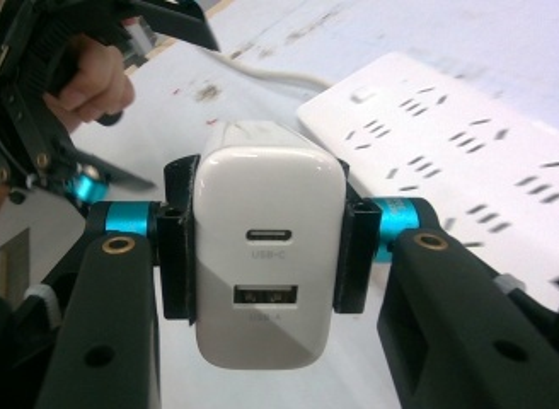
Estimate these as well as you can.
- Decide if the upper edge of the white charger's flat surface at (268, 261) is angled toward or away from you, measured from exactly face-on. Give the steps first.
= Normal (right, down, forward): (0.10, 0.26, -0.96)
Result: Toward
